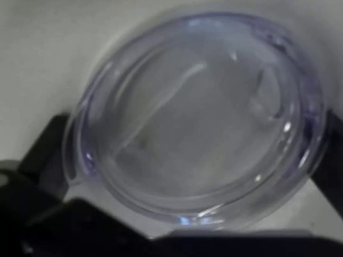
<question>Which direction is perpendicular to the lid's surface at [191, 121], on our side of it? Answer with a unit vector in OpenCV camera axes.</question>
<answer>(0.21, 0.51, -0.83)</answer>
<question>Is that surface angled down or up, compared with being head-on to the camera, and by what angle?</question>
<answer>down by 31°</answer>
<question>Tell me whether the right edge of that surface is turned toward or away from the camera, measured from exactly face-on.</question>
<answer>away</answer>
